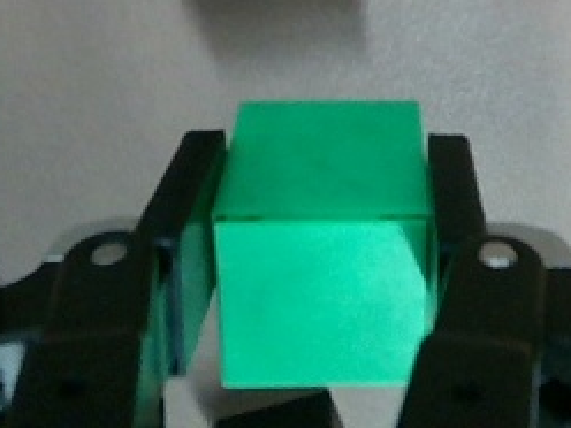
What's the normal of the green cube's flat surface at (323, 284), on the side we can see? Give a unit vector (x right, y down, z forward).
x=-0.07, y=0.50, z=-0.86
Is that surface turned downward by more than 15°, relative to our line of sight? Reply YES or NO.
YES
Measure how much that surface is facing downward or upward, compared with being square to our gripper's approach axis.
5° downward
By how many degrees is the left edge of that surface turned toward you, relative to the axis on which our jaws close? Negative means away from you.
2
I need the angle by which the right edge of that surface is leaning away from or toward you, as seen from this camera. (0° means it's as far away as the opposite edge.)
2° toward me
